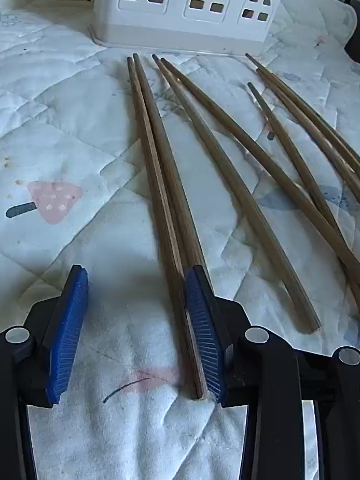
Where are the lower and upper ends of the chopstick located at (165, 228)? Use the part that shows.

(197, 399) and (129, 57)

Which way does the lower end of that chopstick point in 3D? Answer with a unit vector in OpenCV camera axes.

(0.19, 0.86, -0.48)

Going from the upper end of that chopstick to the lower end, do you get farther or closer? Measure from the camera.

closer

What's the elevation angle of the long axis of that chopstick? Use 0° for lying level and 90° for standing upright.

1 deg

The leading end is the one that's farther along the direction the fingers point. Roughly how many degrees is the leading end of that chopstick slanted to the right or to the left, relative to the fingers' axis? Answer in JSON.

{"direction": "left", "degrees": 8}

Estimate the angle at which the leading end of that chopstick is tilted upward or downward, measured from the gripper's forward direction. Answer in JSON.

{"direction": "up", "degrees": 36}

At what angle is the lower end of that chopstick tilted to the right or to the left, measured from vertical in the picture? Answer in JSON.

{"direction": "right", "degrees": 11}

